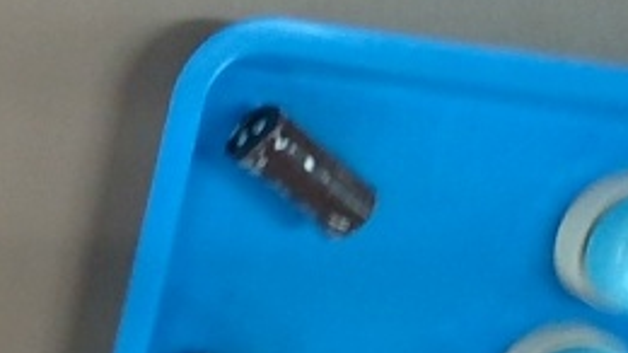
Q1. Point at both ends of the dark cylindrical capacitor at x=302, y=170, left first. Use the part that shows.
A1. x=241, y=121 and x=365, y=221

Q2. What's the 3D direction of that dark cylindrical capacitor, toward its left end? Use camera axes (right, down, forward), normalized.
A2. x=-0.68, y=-0.59, z=-0.44

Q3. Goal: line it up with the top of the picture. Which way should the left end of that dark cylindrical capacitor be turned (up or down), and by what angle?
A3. Turn it 39 degrees down.

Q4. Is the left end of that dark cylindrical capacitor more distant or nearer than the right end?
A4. Nearer.

